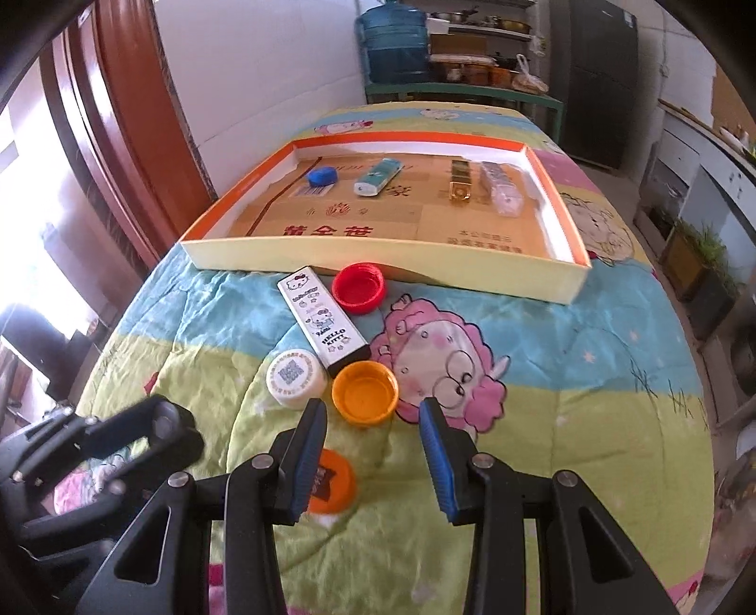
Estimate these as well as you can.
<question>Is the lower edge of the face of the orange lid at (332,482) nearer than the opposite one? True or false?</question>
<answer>true</answer>
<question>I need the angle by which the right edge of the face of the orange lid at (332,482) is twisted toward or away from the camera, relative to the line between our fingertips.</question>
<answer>4° toward the camera</answer>
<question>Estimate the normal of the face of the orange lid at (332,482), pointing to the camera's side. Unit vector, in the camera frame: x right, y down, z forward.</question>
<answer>[-0.06, -0.68, -0.73]</answer>
